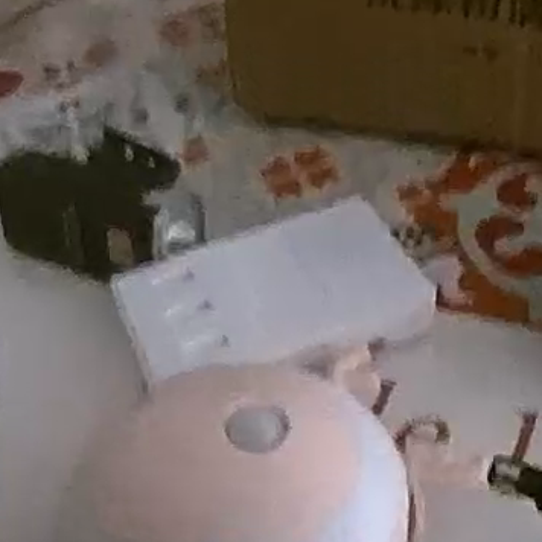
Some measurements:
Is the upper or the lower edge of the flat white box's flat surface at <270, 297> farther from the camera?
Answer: Upper
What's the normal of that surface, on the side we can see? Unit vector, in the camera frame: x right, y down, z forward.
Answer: x=-0.11, y=-0.75, z=-0.65
